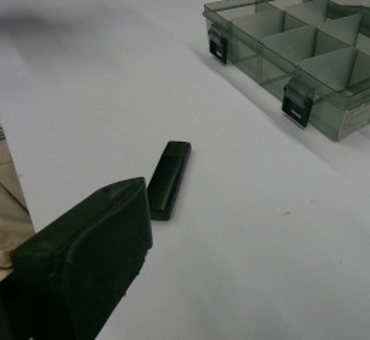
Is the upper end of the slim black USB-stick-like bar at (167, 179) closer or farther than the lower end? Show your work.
Ends: upper (179, 140); lower (153, 219)
Axis, lower to upper (right, down, forward): [0.19, -0.71, 0.68]
Result: Farther.

